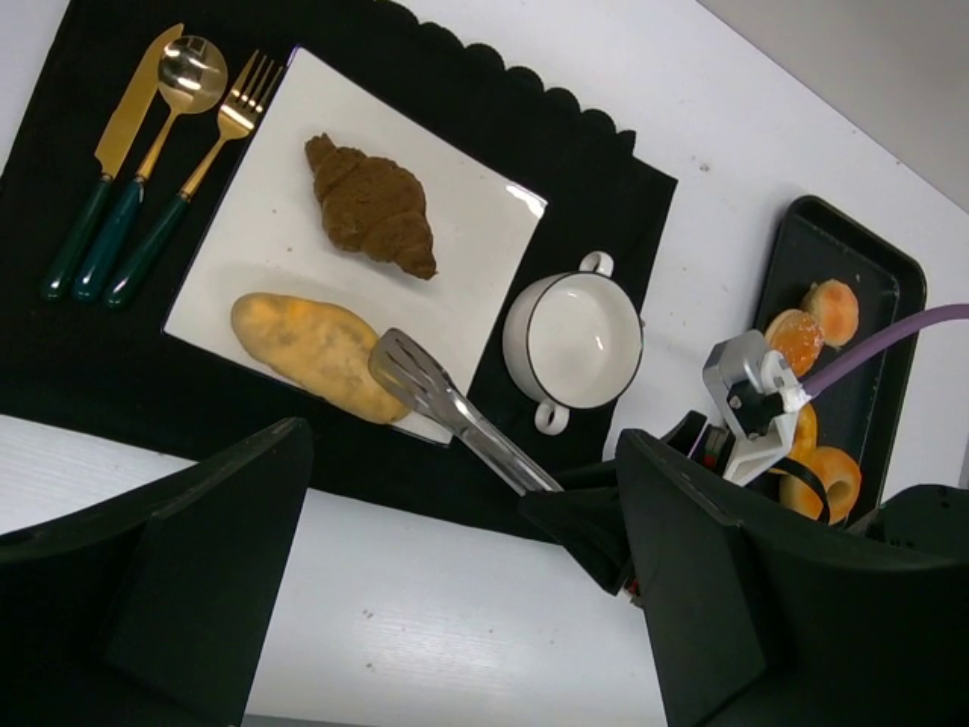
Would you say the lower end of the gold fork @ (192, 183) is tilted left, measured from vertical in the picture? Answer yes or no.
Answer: yes
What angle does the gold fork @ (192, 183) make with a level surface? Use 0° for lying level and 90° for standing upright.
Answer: 1 degree
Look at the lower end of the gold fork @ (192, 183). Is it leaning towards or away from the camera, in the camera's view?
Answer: towards the camera
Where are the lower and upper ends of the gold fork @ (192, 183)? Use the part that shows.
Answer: (111, 307) and (274, 61)
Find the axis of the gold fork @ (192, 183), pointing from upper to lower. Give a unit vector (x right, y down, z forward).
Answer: [-0.45, 0.87, -0.19]
